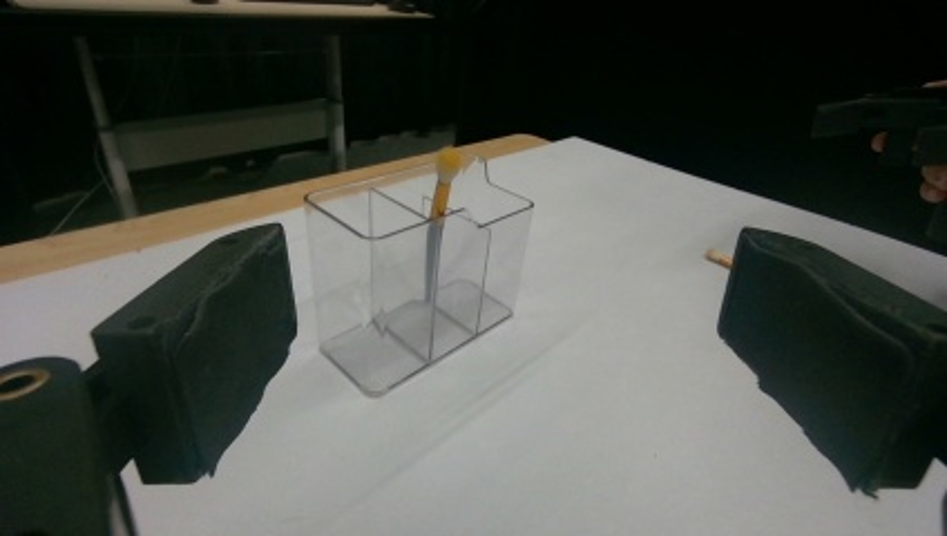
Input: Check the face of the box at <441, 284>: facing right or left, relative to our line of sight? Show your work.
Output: Normal (right, down, forward): x=0.72, y=0.43, z=-0.55
Result: right
